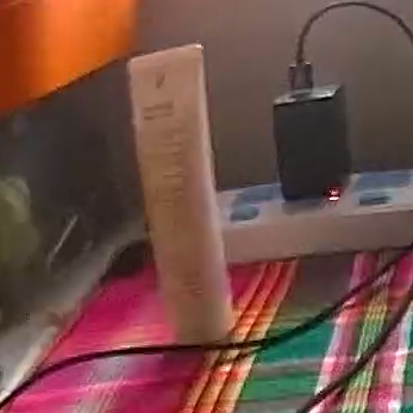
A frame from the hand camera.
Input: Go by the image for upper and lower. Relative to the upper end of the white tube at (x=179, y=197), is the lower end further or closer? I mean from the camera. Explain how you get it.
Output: Ends: lower (x=205, y=345); upper (x=167, y=48)
Axis, upper to lower (right, down, forward): [0.18, 0.96, 0.21]
Result: further
